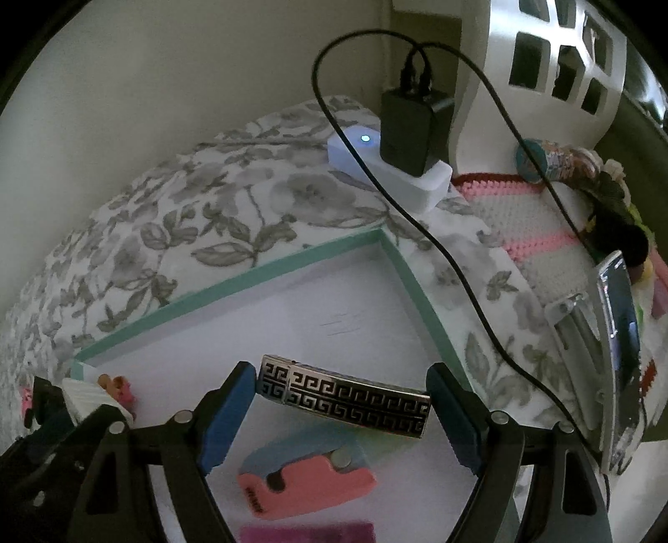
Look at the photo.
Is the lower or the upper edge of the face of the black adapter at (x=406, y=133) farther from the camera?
lower
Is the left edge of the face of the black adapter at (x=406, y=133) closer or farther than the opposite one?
farther
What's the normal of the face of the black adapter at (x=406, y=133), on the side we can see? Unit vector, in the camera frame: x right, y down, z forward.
[-0.65, 0.70, -0.30]
